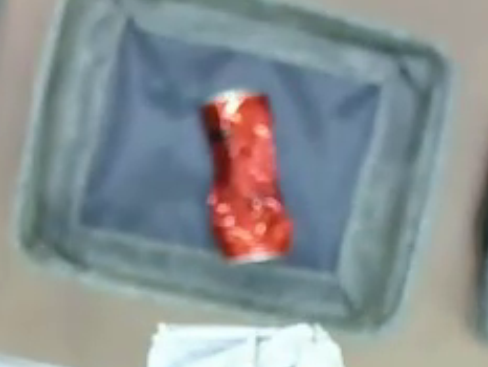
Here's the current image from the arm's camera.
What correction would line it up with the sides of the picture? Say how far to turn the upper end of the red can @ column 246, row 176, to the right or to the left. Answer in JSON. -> {"turn": "right", "degrees": 6}
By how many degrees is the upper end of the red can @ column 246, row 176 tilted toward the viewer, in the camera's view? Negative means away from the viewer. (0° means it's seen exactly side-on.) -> 5
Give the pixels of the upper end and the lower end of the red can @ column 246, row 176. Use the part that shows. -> column 237, row 90 and column 255, row 262
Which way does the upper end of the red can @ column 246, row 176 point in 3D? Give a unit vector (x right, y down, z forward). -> (-0.10, -0.99, -0.09)
